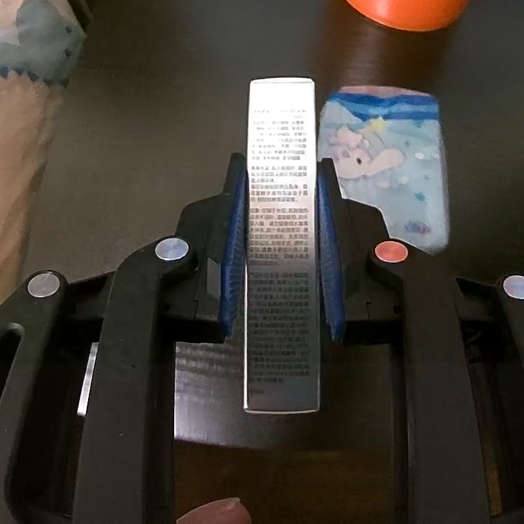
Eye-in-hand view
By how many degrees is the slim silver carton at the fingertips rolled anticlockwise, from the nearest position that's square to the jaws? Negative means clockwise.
-1

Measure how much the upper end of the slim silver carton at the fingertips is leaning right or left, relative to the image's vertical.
right by 1 degree

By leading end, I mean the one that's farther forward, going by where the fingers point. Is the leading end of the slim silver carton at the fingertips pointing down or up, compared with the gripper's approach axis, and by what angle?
up by 52 degrees

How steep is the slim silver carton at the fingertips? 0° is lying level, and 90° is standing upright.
9 degrees

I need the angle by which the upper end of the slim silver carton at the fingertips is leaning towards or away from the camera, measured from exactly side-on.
towards the camera by 1 degree

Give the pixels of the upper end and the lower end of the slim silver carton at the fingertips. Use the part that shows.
(285, 77) and (279, 414)

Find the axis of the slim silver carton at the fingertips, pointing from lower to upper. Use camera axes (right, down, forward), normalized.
x=0.02, y=-1.00, z=-0.04

